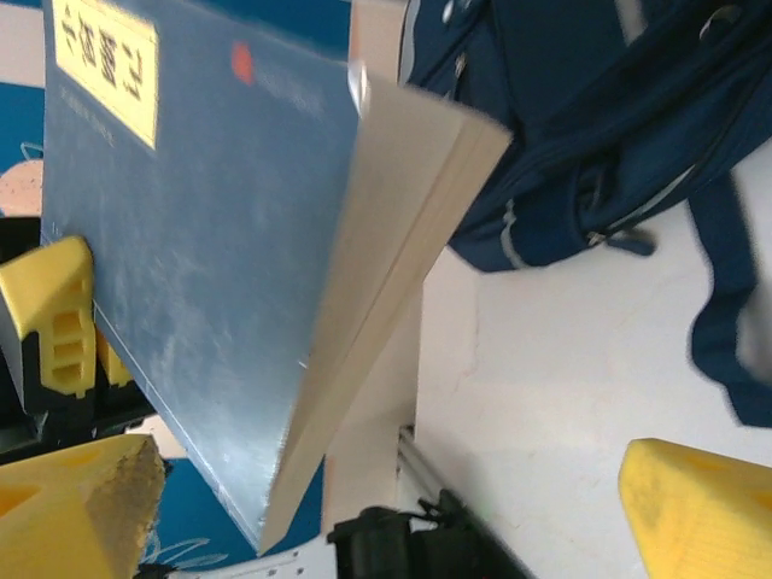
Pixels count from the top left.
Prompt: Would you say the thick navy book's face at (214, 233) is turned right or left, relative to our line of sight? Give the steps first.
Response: Normal (right, down, forward): x=-0.66, y=0.16, z=-0.73
Result: Left.

